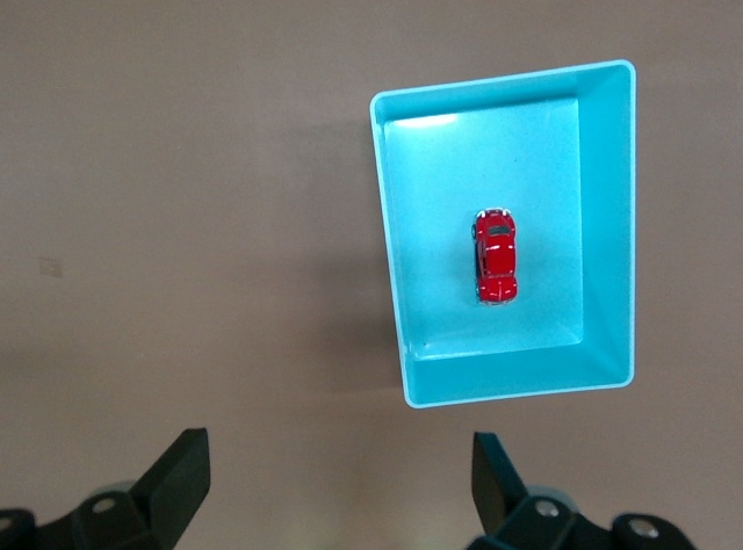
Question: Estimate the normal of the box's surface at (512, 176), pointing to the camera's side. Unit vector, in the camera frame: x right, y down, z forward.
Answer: [-0.04, 0.21, -0.98]

